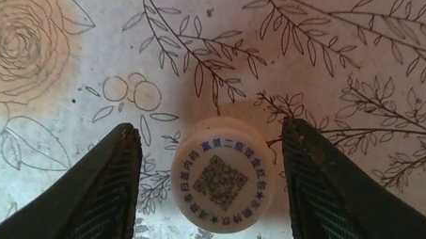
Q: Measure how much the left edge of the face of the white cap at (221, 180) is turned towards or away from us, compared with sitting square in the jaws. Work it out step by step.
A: Normal (right, down, forward): x=-0.04, y=0.32, z=-0.95
Line between the fingertips: x=1.00, y=-0.02, z=0.01
Result: Away from us by 3°.
